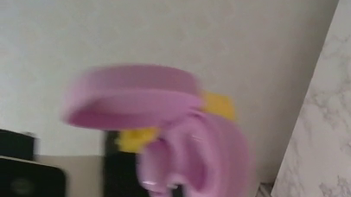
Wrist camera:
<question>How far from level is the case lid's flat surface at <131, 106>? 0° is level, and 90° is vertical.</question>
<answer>80 degrees</answer>
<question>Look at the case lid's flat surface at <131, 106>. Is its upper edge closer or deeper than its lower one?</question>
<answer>closer</answer>
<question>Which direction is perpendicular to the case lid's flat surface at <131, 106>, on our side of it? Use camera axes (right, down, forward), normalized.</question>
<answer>(0.06, 0.94, -0.34)</answer>
